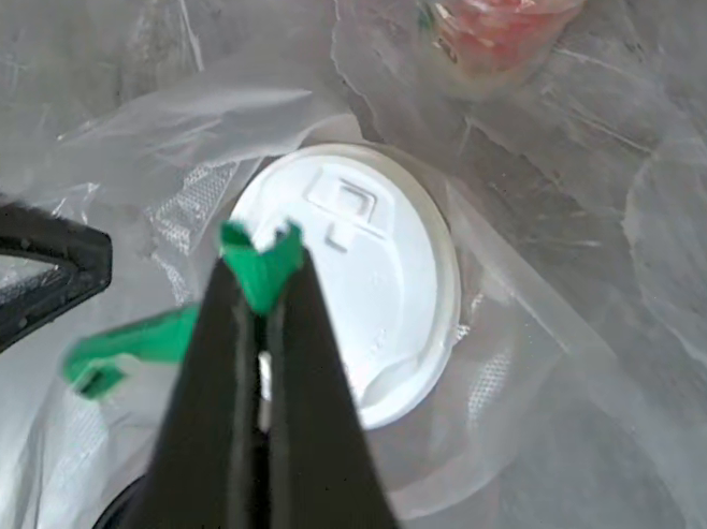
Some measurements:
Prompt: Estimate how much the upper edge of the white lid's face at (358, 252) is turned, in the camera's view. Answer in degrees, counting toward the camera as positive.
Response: -5

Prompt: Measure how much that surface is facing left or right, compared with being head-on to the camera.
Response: Left by 4°

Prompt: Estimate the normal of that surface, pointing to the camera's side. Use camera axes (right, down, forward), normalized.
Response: [-0.07, -0.08, -0.99]

